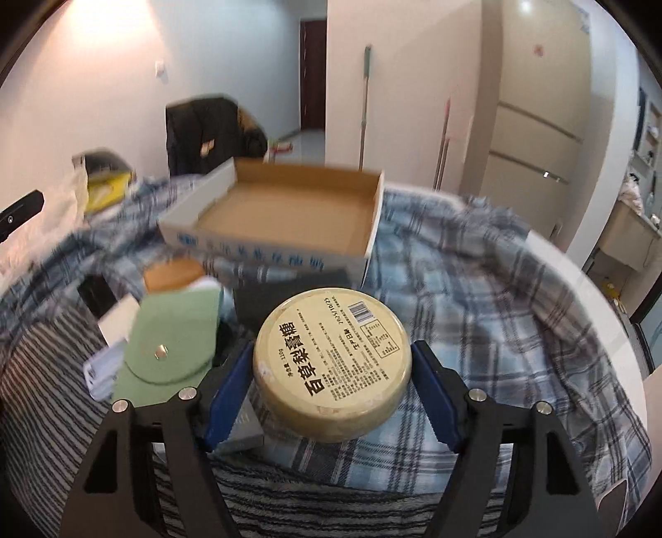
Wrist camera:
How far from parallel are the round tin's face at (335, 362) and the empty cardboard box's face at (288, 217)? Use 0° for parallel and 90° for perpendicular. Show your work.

Normal (right, down, forward): [0.04, -0.71, -0.70]
Other normal: [0.02, -0.70, -0.72]
Result: 1 degree.

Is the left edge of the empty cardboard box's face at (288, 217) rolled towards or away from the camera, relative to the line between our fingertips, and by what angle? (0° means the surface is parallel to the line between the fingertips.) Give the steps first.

Normal (right, down, forward): [0.02, -0.70, -0.72]
Line between the fingertips: [1.00, 0.00, 0.01]
Result: Towards by 1 degree.

